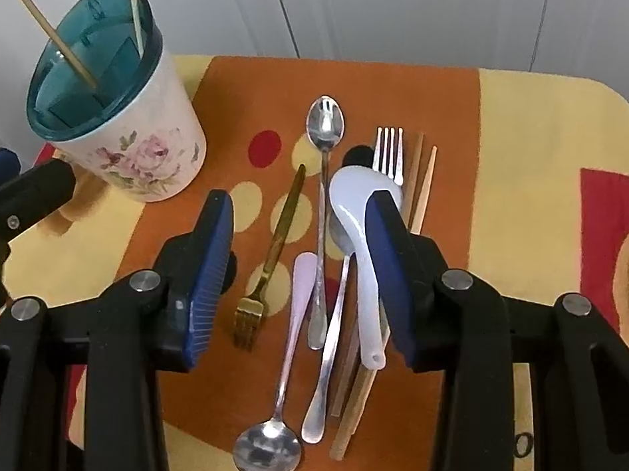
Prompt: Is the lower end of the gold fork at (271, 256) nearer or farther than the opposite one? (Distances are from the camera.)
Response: nearer

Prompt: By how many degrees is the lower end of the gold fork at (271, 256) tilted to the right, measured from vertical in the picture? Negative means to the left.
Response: -20

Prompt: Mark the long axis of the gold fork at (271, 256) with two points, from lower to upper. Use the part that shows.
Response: (237, 346) and (304, 165)

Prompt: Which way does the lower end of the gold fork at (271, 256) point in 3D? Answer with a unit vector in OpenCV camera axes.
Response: [-0.29, 0.91, -0.31]

